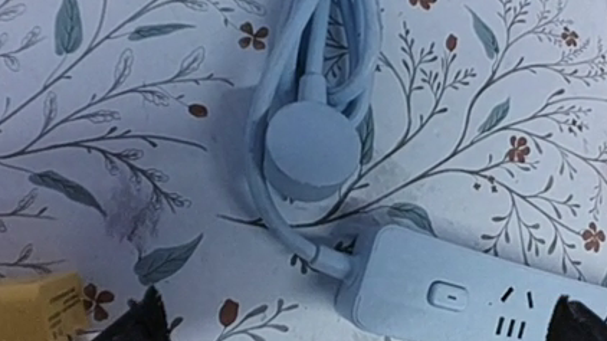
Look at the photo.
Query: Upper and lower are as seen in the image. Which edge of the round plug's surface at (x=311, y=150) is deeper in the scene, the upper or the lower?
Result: Upper
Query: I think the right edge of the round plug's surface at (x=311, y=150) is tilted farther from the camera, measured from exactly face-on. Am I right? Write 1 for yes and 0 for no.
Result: 1
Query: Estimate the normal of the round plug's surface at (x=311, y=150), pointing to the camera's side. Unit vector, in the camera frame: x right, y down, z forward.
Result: (0.27, -0.39, -0.88)
